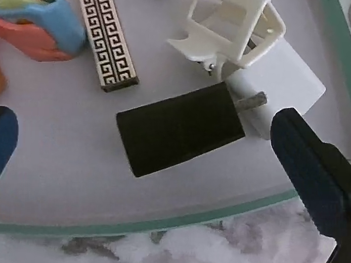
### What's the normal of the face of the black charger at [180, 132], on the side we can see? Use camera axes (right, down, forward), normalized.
(-0.03, 0.04, -1.00)

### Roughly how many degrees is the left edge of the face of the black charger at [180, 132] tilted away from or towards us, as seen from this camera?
Away from us by 1 degree.

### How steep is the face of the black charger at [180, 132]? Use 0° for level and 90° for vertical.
7 degrees.

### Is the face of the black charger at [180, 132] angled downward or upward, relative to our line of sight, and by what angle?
Downward by 3 degrees.

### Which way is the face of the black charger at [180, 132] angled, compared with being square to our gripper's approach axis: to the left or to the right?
To the left.

